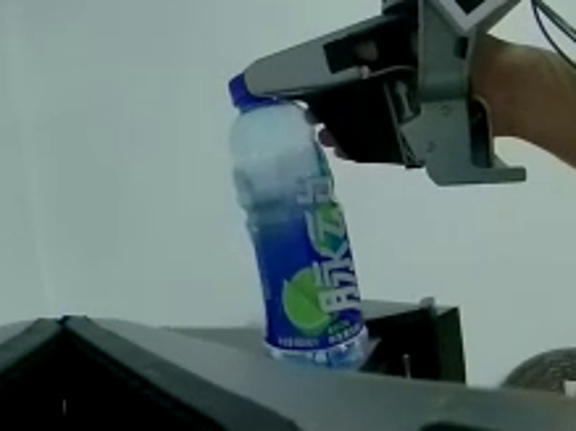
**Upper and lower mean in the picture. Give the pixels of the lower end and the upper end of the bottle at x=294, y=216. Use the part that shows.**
x=322, y=373 and x=253, y=73

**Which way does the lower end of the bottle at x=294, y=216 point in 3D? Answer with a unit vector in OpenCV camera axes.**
[0.22, 0.97, 0.09]

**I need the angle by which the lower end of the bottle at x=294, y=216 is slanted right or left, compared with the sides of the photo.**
13 degrees right

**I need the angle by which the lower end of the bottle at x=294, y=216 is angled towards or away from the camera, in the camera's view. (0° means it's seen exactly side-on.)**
6 degrees away from the camera

